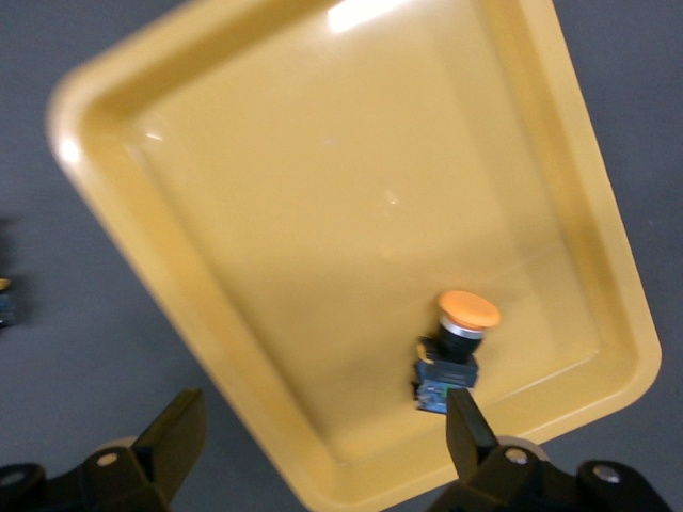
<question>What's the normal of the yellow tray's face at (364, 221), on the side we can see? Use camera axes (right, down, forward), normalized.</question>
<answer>[0.02, 0.28, -0.96]</answer>
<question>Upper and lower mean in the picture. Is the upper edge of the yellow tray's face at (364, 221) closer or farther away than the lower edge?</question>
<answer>Closer.</answer>
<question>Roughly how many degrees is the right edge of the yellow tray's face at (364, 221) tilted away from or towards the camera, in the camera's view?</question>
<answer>4 degrees away.</answer>
